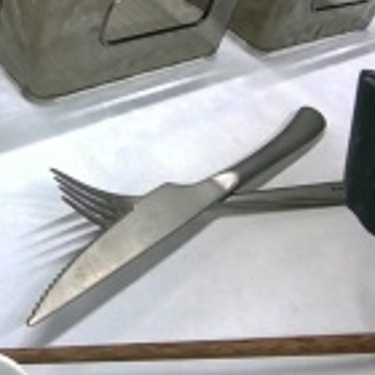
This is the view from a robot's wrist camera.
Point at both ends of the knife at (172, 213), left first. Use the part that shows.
(19, 307) and (324, 119)
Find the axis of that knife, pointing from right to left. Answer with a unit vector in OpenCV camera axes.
x=-0.60, y=0.36, z=-0.72
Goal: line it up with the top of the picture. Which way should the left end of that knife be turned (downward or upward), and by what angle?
turn it up by 32 degrees
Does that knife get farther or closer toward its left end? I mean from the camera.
closer
